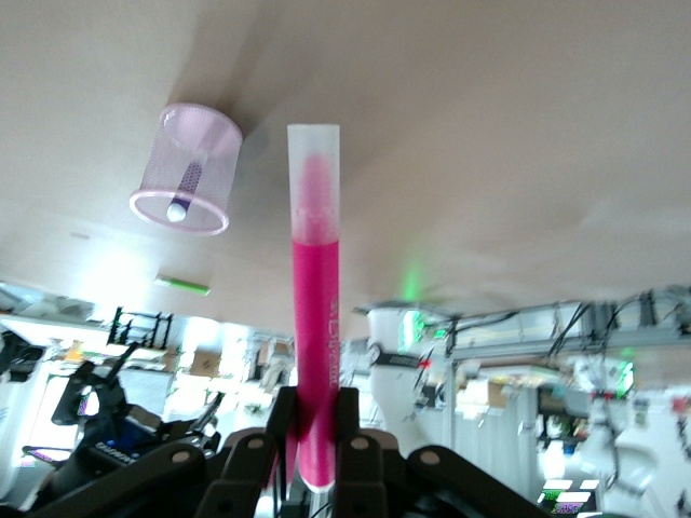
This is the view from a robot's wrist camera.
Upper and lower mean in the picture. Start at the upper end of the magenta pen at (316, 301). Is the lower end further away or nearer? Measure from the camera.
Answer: Further away.
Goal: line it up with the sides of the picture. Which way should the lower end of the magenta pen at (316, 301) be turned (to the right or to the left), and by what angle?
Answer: Turn it 1 degree left.
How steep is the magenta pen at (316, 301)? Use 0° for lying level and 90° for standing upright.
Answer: 56 degrees.
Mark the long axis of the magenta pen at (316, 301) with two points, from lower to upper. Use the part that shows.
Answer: (318, 491) and (314, 124)
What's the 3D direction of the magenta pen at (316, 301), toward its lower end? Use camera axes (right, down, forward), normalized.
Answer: [-0.01, 0.97, 0.23]
